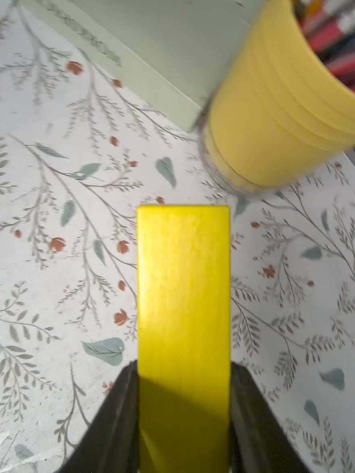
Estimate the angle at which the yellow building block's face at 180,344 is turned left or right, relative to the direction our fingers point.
Right by 1°.

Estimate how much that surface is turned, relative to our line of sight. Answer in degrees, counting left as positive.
1

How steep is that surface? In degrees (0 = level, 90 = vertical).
21°.

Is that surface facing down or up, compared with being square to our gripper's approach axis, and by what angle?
Up by 29°.

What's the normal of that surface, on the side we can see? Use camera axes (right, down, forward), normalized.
[-0.03, -0.01, -1.00]

